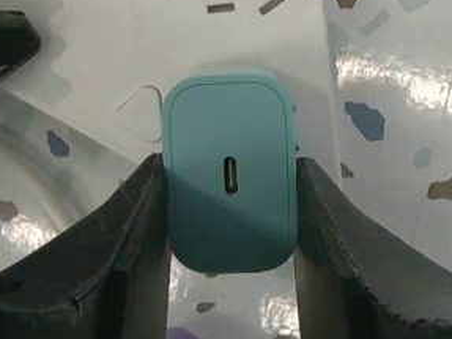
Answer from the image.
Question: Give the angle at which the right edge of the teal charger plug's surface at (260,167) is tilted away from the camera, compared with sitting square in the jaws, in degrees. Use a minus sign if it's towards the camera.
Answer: -1

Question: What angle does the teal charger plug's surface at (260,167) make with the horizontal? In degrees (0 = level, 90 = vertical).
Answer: 13°

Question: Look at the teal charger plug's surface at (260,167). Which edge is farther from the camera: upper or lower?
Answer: the lower edge

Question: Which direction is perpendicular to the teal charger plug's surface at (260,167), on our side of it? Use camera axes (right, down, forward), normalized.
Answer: (-0.03, 0.23, -0.97)

